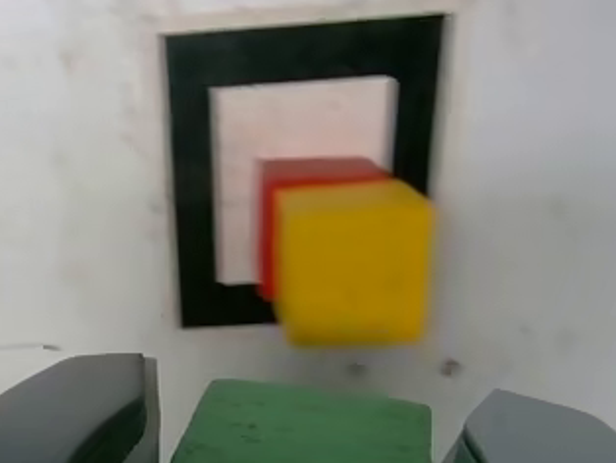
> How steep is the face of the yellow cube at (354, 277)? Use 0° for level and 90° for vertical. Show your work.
Normal (right, down, forward): x=0.12, y=0.19, z=-0.97
Up: x=0.15, y=0.22, z=-0.96
Result: 2 degrees
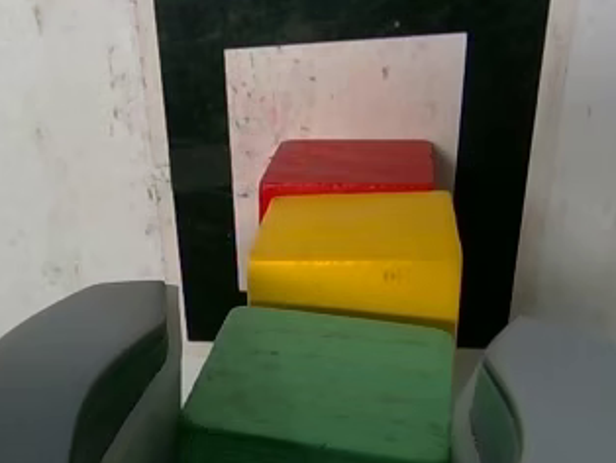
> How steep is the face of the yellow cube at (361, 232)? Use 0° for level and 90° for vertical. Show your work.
Normal (right, down, forward): x=-0.02, y=-0.93, z=-0.36
Up: x=-0.08, y=0.33, z=-0.94
Result: 88 degrees
